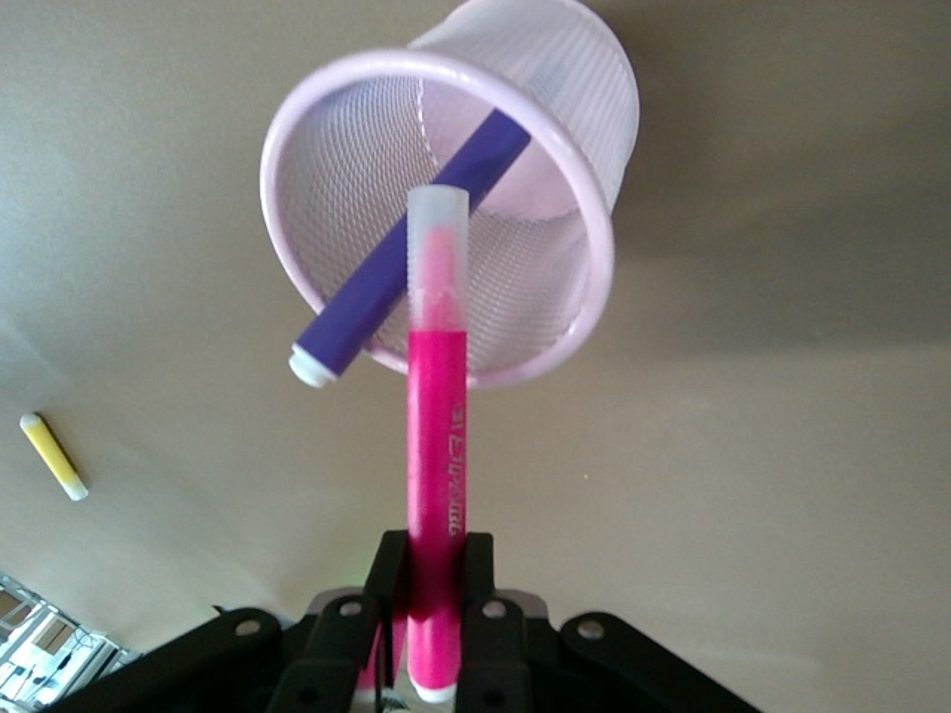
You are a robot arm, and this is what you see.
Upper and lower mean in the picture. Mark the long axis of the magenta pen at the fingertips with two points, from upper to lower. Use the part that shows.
column 439, row 186 and column 434, row 702

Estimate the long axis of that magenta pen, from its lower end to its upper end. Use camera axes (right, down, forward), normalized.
[0.01, -1.00, -0.06]

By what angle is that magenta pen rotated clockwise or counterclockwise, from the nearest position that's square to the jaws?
2 degrees clockwise

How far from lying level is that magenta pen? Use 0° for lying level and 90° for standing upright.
37 degrees

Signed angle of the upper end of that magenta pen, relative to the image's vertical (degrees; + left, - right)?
-1

